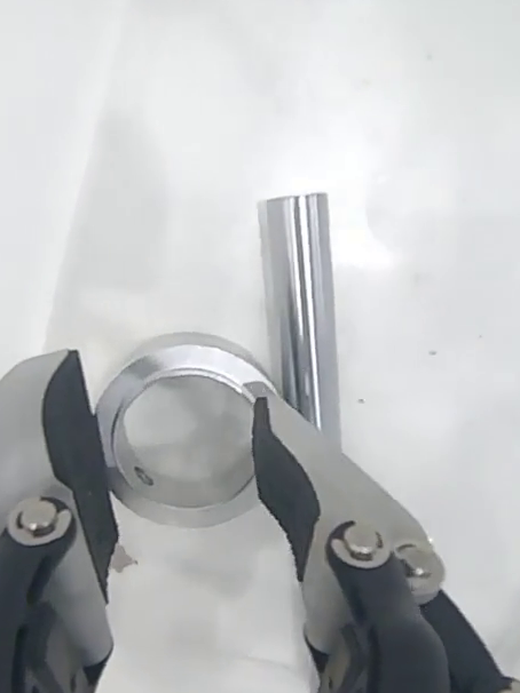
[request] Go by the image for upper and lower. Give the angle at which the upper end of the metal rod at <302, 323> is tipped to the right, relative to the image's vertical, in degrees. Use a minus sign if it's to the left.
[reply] -7
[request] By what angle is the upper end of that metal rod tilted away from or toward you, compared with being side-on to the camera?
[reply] Toward by 11 deg
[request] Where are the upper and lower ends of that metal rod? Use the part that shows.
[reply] <287, 195> and <316, 446>
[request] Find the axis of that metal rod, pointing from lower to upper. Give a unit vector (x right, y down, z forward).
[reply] [-0.14, -0.97, -0.20]
